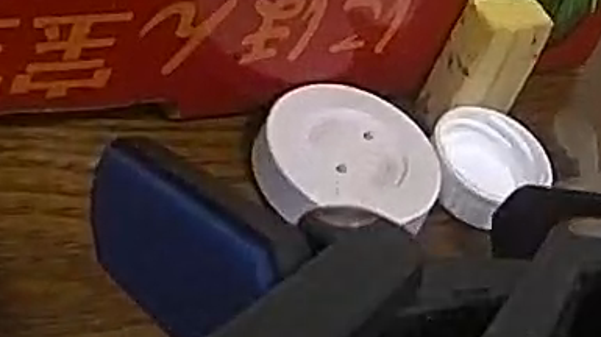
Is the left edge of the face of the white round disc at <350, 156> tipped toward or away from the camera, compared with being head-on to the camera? toward
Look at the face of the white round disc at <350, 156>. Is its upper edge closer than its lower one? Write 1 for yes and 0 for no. 0
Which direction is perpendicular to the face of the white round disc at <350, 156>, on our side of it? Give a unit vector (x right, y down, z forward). x=0.37, y=-0.66, z=-0.66
